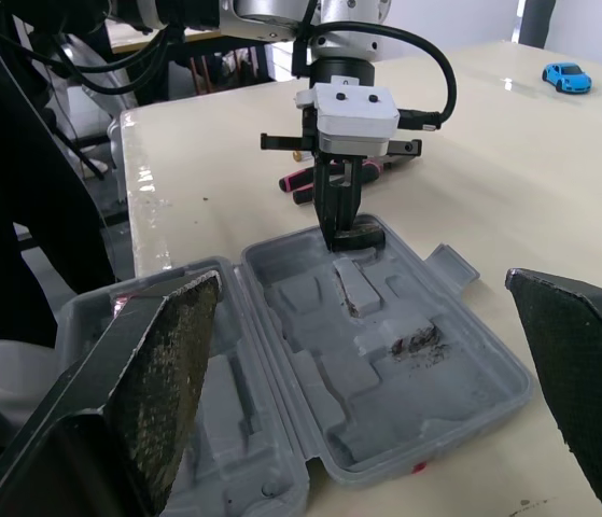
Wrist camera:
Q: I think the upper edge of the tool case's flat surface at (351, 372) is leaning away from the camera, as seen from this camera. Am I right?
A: yep
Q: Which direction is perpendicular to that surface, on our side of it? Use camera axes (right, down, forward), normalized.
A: x=-0.14, y=-0.78, z=-0.61
